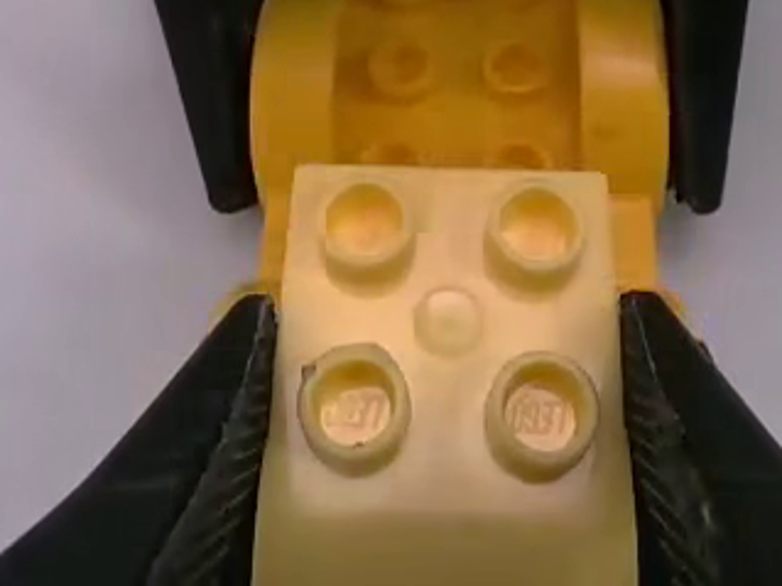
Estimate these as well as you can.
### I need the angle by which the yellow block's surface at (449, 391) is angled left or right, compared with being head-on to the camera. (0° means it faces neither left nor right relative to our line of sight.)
Left by 2 degrees

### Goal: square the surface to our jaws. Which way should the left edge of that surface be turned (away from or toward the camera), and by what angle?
Turn it toward the camera by 3 degrees

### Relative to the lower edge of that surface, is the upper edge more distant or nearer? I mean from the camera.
More distant

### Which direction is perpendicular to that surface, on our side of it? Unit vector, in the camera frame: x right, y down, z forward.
[-0.08, -0.32, -0.94]

